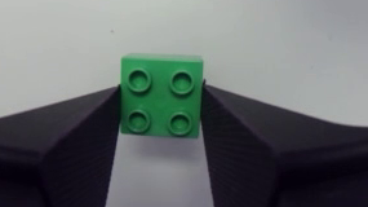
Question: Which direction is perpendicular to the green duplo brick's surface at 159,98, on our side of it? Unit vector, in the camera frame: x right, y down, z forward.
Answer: [0.00, 0.28, -0.96]

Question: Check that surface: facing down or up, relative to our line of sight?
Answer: down

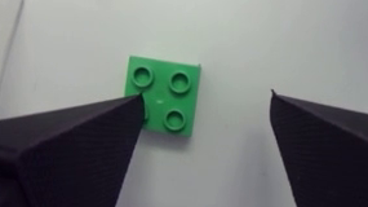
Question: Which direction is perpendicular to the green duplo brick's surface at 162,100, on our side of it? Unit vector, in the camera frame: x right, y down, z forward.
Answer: [-0.06, 0.16, -0.99]

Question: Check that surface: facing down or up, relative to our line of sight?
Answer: down

